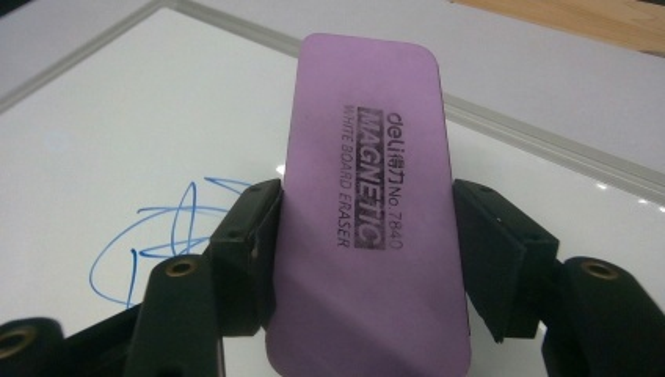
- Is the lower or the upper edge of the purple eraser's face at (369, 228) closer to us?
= lower
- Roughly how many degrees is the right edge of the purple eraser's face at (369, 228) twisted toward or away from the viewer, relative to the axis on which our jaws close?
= 3° away
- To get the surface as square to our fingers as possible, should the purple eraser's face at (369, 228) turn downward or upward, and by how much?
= turn it 35° down
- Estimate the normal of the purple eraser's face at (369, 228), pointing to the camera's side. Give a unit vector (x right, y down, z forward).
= (0.06, -0.28, -0.96)
